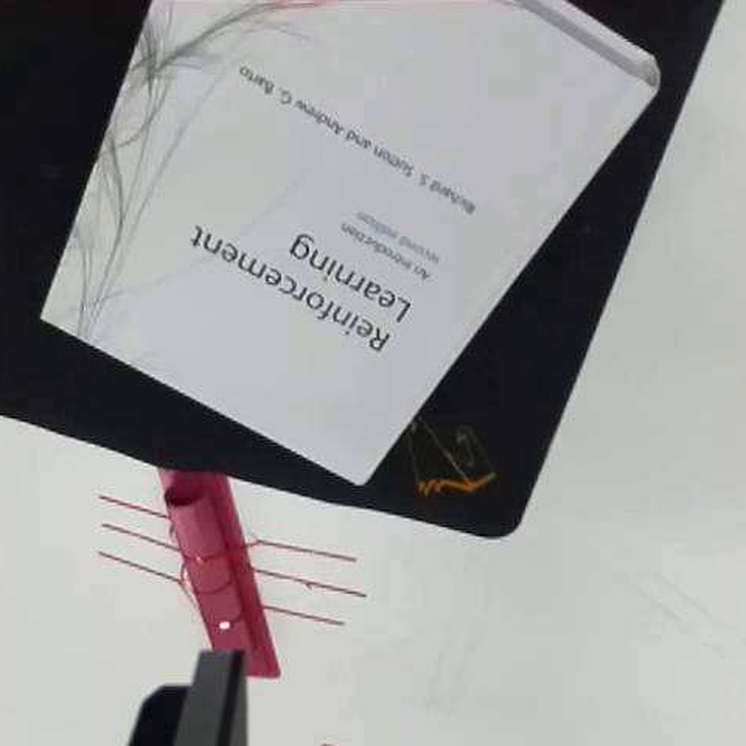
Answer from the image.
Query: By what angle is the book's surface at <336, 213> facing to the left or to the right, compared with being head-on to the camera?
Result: 12 deg left.
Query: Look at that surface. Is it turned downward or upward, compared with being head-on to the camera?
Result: Down.
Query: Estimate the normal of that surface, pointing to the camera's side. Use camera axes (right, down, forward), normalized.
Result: x=-0.16, y=0.56, z=-0.81
